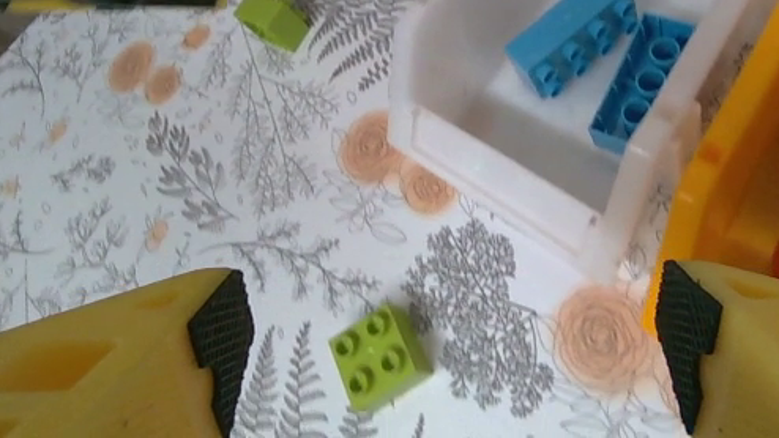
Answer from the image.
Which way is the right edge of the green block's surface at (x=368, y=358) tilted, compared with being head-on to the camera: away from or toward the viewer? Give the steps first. Normal (right, down, forward): [-0.40, -0.27, -0.88]
Result: toward the viewer
